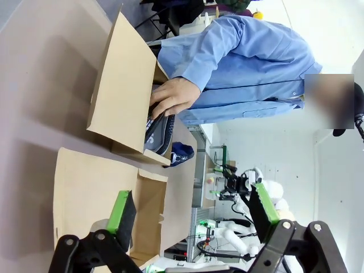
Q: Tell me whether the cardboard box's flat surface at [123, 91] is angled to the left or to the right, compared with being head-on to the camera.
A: Right.
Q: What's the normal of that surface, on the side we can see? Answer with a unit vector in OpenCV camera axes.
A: [0.96, 0.00, -0.29]
